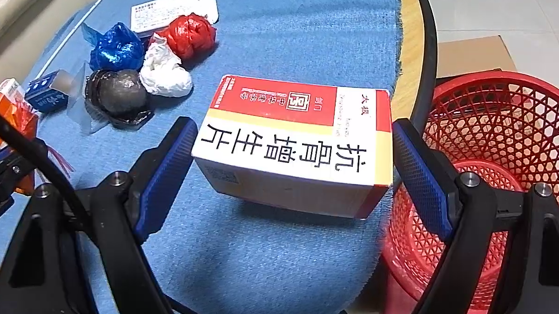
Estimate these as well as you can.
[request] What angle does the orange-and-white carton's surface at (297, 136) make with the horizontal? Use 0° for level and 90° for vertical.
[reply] 12 degrees
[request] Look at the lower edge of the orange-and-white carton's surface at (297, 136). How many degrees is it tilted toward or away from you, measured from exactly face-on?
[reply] 28 degrees toward me
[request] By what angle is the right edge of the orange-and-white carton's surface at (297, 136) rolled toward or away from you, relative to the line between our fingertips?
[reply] 5 degrees toward me
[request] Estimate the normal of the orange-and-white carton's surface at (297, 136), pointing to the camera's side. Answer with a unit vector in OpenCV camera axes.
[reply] (-0.10, -0.40, -0.91)
